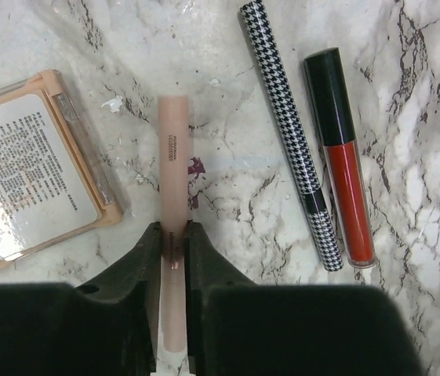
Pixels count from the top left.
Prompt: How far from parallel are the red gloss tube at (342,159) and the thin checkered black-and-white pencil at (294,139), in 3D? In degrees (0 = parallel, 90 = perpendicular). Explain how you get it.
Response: Ends: upper (318,52); lower (365,267)
Axis, lower to upper (right, down, forward): [-0.31, -0.90, -0.31]
Other ends: upper (250,2); lower (335,270)
Other axis, lower to upper: [-0.36, -0.88, -0.30]
Result: 3 degrees

